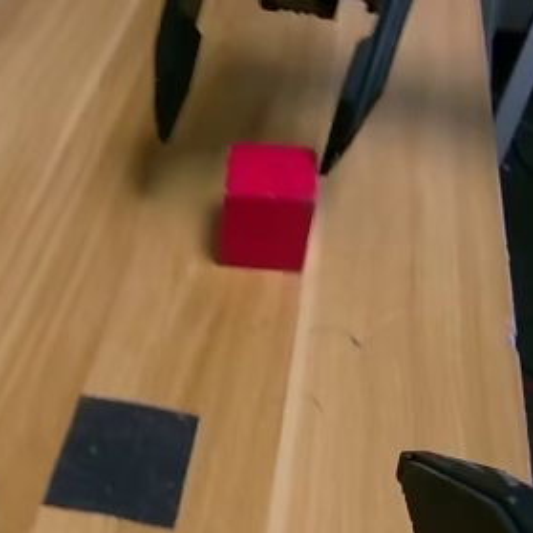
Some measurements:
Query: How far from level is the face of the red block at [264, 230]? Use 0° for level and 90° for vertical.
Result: 90°.
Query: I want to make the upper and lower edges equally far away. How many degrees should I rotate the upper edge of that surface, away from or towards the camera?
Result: Turn it 35° away from the camera.
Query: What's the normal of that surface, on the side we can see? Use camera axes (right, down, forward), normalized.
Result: (-0.07, 0.61, -0.79)
